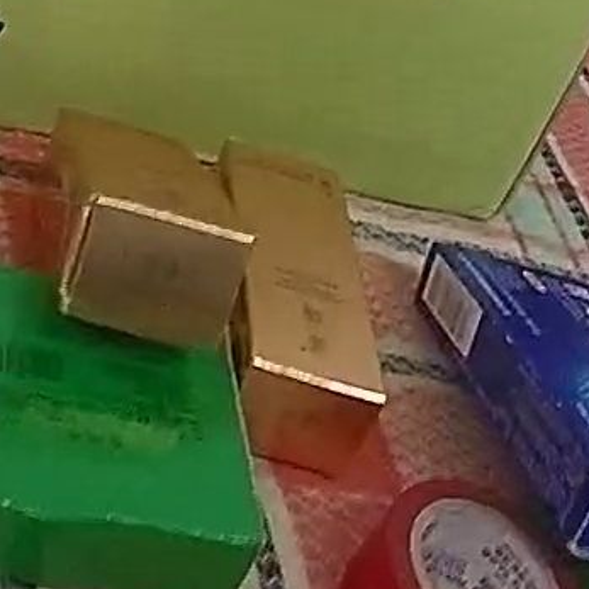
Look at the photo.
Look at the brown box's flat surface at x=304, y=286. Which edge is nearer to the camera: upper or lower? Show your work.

Normal (right, down, forward): (0.41, -0.72, -0.56)
Result: The lower edge

